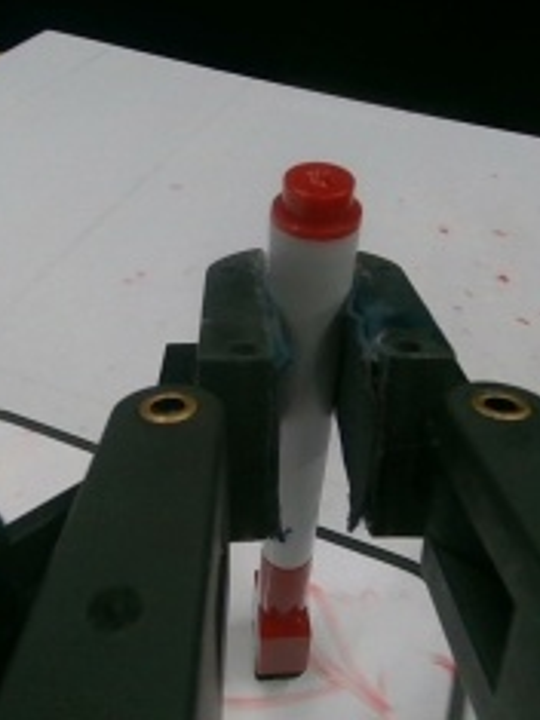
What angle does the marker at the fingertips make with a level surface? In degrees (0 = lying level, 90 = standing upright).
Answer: 75°.
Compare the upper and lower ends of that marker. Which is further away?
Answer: Lower.
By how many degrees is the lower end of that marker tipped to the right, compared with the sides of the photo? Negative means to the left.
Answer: -5
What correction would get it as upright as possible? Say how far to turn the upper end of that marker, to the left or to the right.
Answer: Turn it right by 4°.
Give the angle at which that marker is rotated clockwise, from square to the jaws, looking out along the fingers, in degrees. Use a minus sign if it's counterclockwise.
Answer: 3
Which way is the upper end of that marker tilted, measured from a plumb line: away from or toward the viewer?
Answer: Away.
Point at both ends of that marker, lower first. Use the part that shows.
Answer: (278, 680) and (325, 163)
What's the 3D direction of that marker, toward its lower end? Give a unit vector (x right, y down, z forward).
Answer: (-0.05, 0.87, 0.48)
